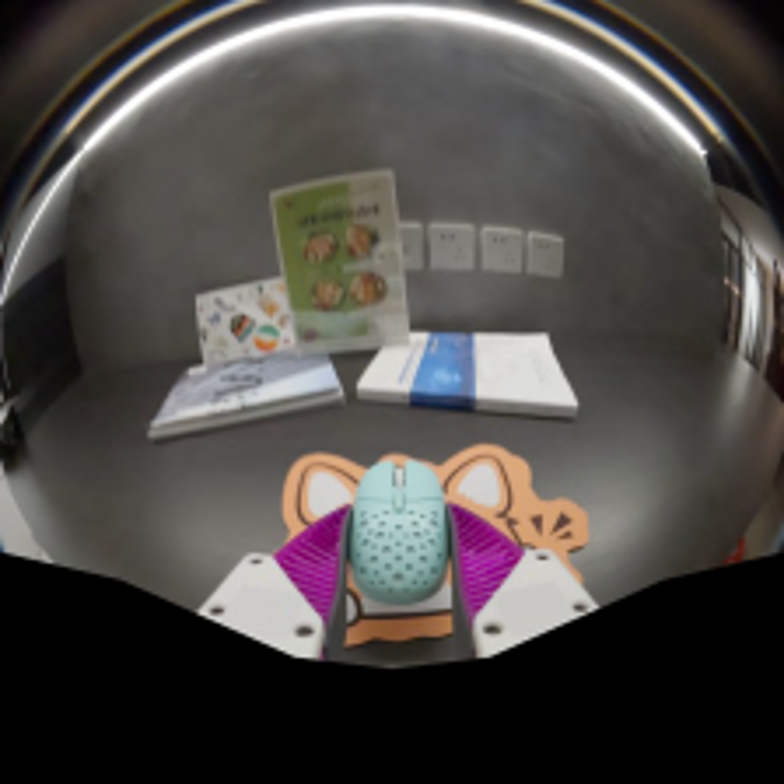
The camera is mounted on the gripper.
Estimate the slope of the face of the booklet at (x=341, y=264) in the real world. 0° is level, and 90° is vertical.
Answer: 89°.
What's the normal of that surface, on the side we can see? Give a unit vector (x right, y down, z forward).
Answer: x=0.00, y=0.48, z=-0.88
